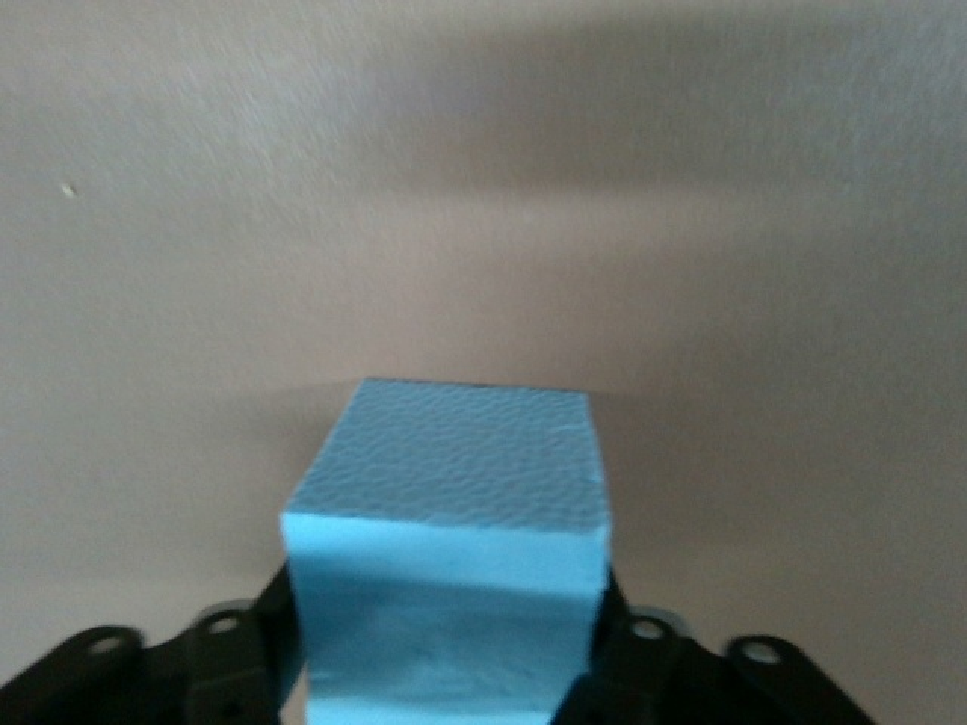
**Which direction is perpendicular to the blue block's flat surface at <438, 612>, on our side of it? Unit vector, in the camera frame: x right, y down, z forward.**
(-0.05, 0.35, -0.94)

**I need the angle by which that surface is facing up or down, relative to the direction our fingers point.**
16 degrees down

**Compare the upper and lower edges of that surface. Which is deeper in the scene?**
the lower edge

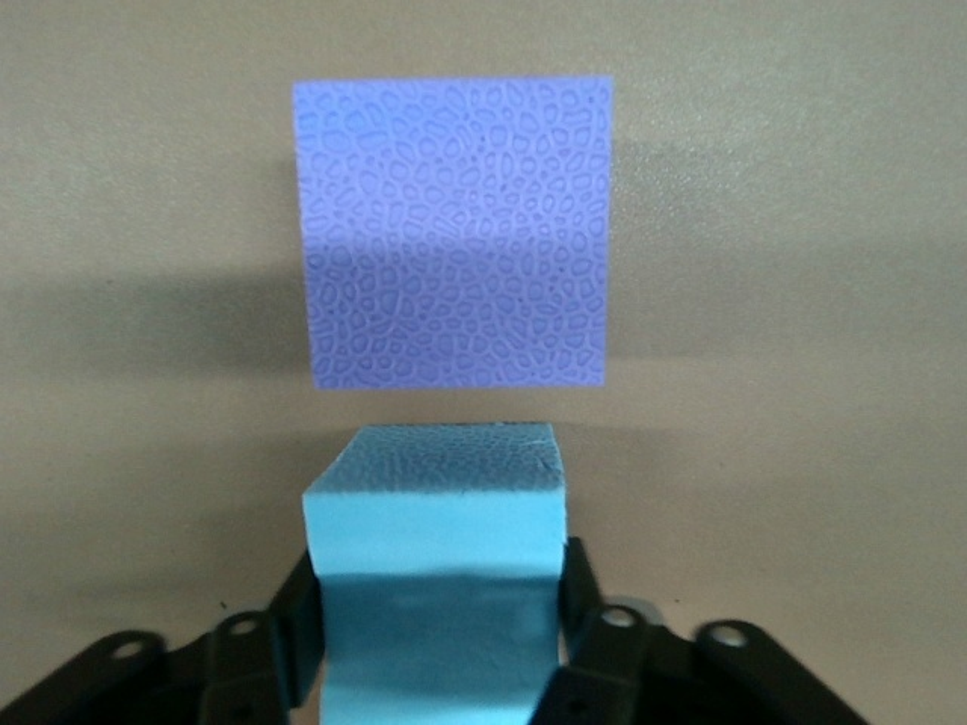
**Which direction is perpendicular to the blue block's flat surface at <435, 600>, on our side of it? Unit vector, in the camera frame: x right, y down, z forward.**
(0.00, 0.17, -0.99)

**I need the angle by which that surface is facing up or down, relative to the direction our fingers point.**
3 degrees down

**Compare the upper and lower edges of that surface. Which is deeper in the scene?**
the lower edge

